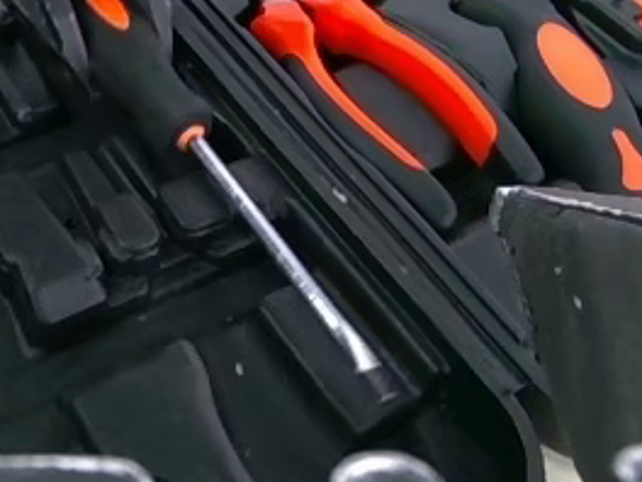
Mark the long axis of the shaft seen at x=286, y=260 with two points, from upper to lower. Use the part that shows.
x=191, y=137 and x=386, y=389
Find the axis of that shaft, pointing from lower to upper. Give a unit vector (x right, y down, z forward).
x=-0.59, y=-0.75, z=0.29
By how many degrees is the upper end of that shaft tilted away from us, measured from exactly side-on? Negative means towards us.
18
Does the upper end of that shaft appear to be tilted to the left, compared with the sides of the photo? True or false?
True
